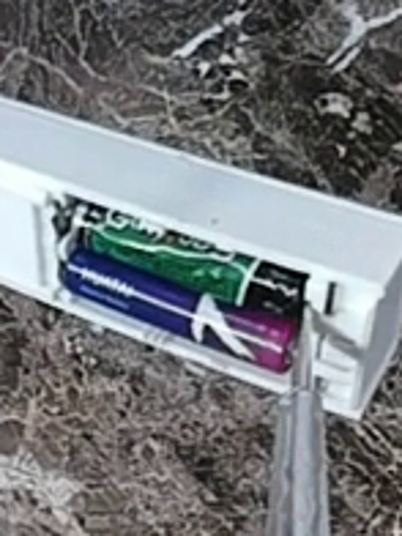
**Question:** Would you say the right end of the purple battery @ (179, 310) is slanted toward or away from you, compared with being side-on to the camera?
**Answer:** Toward

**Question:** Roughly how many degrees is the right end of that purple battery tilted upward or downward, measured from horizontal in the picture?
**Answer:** Down by 21 degrees

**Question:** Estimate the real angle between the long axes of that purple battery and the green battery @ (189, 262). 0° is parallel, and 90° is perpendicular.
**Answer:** 1 degree

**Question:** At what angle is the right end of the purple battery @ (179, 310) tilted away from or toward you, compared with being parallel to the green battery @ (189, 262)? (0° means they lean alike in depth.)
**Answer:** 0 degrees

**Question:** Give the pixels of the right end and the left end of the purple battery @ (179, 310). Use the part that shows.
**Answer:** (294, 353) and (64, 264)

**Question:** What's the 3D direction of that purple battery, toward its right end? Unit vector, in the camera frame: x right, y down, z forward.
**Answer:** (0.88, 0.32, -0.34)

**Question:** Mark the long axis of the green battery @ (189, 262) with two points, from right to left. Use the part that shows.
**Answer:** (304, 301) and (74, 220)

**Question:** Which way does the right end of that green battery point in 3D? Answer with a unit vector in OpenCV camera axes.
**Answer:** (0.89, 0.31, -0.34)

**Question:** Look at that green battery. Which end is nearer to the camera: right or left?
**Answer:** Right

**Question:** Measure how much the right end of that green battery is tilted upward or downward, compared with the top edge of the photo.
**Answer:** Down by 19 degrees

